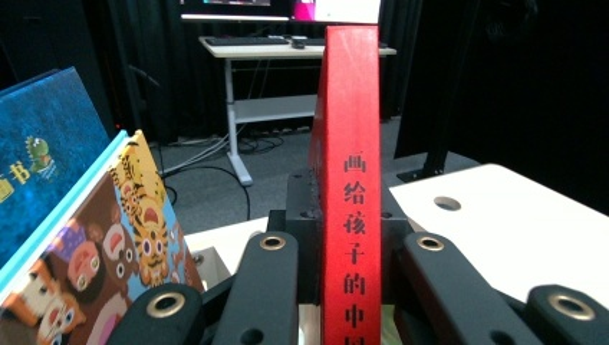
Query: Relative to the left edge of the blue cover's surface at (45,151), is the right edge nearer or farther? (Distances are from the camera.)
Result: Farther.
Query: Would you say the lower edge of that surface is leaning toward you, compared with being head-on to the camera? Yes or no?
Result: Yes.
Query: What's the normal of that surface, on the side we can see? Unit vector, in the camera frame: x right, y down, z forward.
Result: x=0.98, y=-0.17, z=0.14
